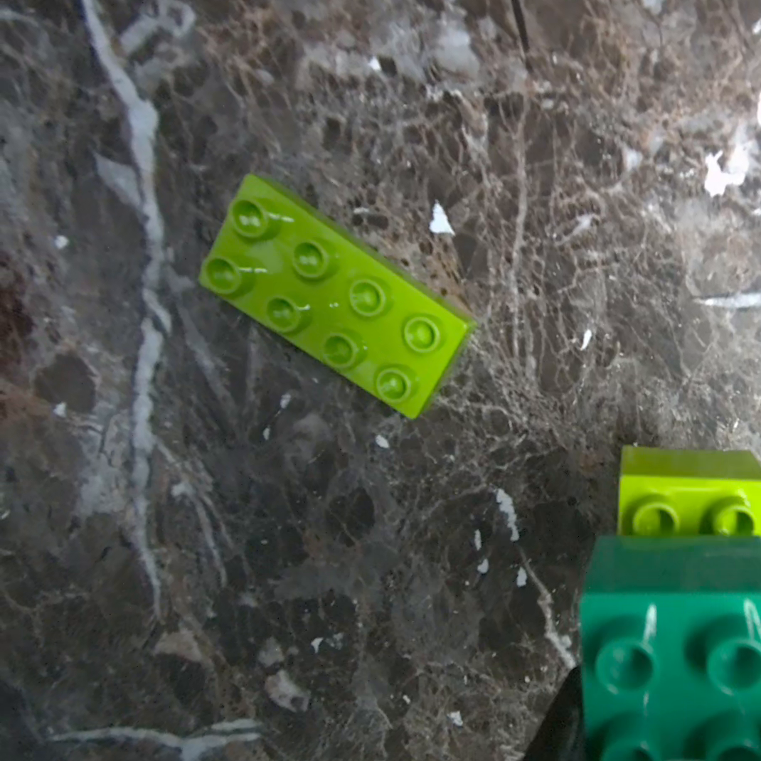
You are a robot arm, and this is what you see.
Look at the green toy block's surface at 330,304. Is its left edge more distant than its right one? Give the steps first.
Normal (right, down, forward): x=-0.43, y=0.17, z=-0.89
Result: yes
